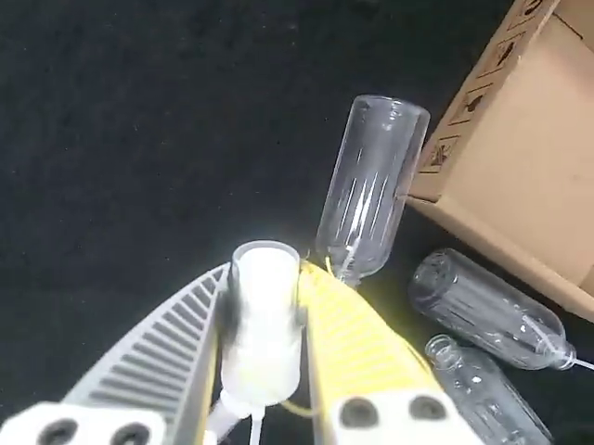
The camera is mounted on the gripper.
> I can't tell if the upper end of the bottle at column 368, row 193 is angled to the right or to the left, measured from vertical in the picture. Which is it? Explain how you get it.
Ends: upper column 395, row 99; lower column 342, row 283
Result: Right.
